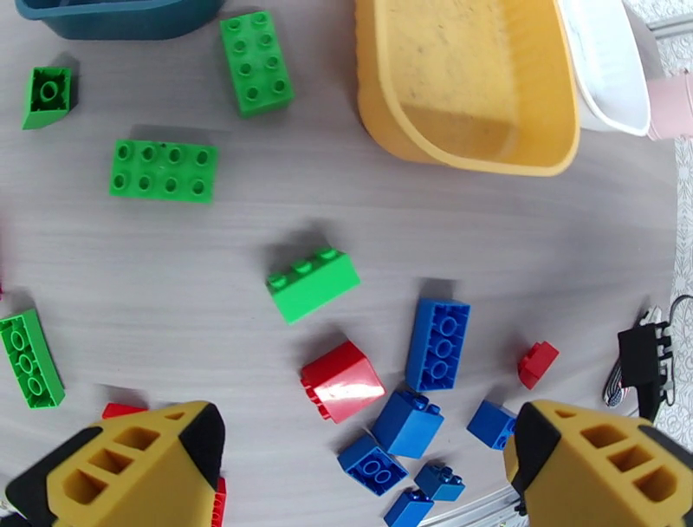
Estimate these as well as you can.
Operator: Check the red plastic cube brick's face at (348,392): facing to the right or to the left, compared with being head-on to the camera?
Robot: right
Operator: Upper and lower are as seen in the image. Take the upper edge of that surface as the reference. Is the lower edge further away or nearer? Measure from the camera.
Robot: further away
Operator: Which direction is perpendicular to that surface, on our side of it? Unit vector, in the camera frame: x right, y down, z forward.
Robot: (0.32, 0.12, -0.94)
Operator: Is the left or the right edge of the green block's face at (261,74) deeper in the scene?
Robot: right
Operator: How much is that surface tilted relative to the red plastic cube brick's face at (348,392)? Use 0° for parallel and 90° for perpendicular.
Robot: 3°
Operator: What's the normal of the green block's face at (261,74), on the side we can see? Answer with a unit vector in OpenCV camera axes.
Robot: (0.36, 0.09, -0.93)
